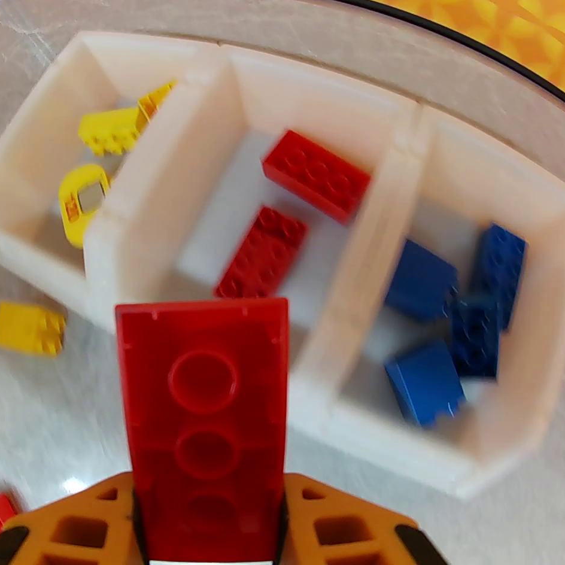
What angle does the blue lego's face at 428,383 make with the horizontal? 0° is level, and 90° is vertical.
2°.

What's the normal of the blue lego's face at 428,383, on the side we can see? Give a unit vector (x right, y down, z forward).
x=-0.01, y=-0.20, z=-0.98

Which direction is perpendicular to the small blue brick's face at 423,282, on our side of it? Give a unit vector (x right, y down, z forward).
x=-0.05, y=-0.24, z=-0.97

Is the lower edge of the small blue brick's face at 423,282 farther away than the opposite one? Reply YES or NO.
NO

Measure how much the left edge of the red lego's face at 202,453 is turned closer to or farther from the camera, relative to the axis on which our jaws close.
1° farther.

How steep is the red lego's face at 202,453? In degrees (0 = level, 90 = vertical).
20°.

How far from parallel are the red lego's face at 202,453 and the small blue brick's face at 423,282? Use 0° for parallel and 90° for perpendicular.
20°.

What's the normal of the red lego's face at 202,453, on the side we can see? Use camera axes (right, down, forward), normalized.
x=0.17, y=0.04, z=-0.98

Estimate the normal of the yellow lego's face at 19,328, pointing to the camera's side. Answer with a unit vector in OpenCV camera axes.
x=-0.04, y=-0.21, z=-0.98

